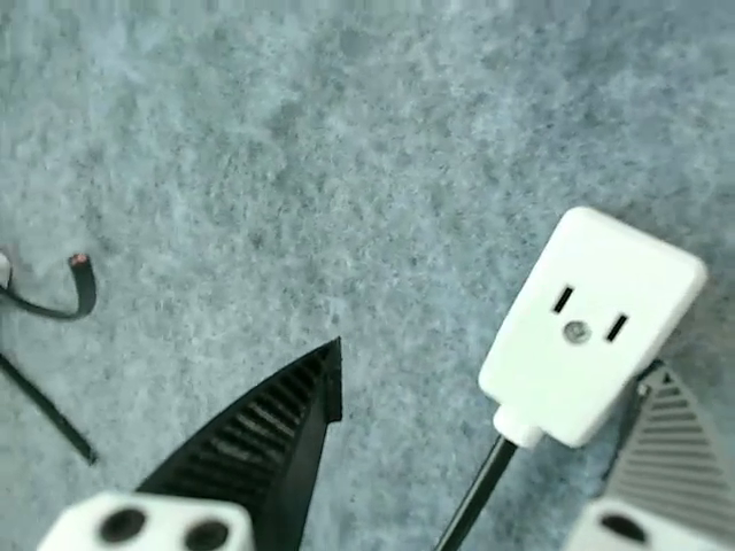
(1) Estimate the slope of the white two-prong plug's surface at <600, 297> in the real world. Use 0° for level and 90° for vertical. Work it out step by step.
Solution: Normal (right, down, forward): x=-0.45, y=0.09, z=-0.89
Up: x=-0.42, y=0.15, z=-0.89
Result: 4 degrees
